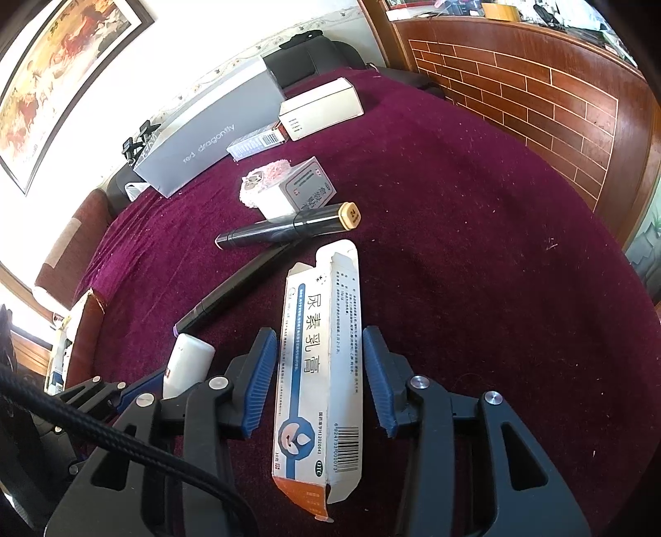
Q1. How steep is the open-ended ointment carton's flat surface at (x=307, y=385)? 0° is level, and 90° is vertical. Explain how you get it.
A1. Normal (right, down, forward): [-0.51, -0.51, -0.69]
Up: [-0.37, -0.54, -0.76]
Result: 9 degrees

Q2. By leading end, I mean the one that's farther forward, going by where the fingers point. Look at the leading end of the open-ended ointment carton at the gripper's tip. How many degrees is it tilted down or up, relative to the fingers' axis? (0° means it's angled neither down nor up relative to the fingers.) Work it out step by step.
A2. Ends: upper (x=325, y=238); lower (x=311, y=521)
Axis, lower to upper (right, down, forward): [0.02, -0.81, 0.58]
Fingers: [-0.05, -0.24, 0.97]
Result: Up by 40 degrees

